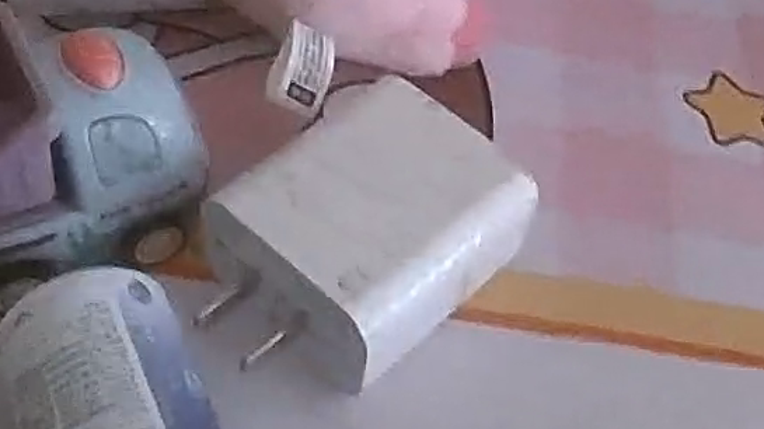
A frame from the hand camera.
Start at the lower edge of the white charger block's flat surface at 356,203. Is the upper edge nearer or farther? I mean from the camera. farther
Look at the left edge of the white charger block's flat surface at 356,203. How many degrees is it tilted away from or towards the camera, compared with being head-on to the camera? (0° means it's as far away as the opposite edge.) 6 deg towards
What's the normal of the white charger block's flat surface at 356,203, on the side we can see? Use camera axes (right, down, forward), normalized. x=0.10, y=-0.61, z=-0.79
